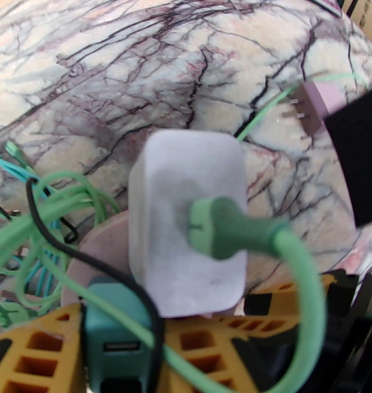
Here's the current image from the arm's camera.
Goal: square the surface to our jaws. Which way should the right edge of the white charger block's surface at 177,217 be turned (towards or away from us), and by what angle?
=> Turn it 5° away from us.
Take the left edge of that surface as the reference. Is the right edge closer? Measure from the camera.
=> No.
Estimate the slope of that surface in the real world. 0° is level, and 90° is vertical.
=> 11°.
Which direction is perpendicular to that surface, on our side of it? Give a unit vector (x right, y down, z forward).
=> (0.20, -0.05, -0.98)
